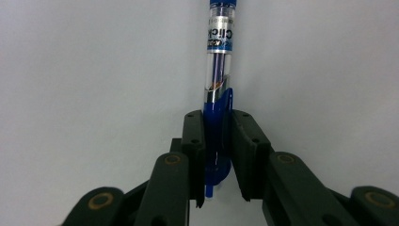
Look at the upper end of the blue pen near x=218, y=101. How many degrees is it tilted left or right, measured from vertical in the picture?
1 degree right

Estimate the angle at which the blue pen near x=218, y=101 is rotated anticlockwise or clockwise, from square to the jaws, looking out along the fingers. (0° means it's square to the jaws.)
0 degrees

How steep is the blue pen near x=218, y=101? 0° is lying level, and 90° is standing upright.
4 degrees

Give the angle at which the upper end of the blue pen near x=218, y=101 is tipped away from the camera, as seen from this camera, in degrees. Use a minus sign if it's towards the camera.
-12

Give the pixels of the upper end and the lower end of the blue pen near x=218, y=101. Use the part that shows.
x=220, y=0 and x=215, y=197

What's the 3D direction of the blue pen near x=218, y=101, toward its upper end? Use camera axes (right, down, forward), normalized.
(0.00, -0.97, -0.23)

